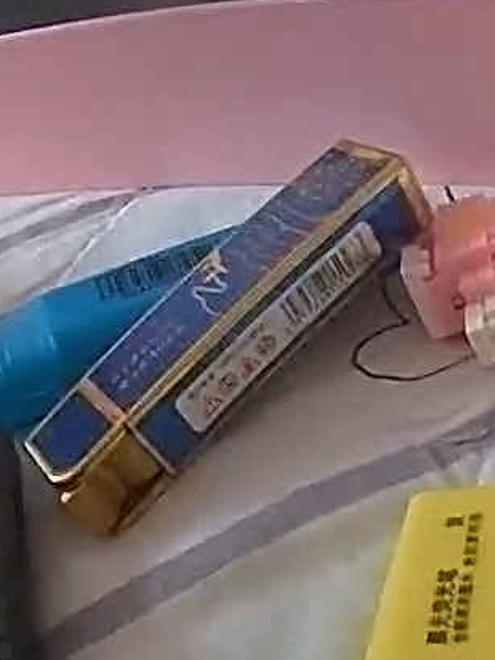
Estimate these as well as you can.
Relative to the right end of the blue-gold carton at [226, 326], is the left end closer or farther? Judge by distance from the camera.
closer
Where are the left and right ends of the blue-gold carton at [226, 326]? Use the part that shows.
[58, 500] and [407, 163]
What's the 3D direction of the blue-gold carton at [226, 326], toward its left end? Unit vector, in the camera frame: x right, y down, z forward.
(-0.72, 0.67, -0.18)
